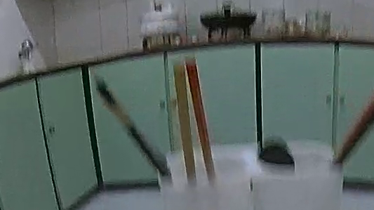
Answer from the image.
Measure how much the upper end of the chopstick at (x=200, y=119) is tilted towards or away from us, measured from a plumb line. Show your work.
Ends: upper (x=189, y=58); lower (x=212, y=180)
Axis, lower to upper (right, down, forward): [-0.18, -0.81, -0.56]
Up: [-0.10, -0.99, -0.13]
Result: 27 degrees towards us.

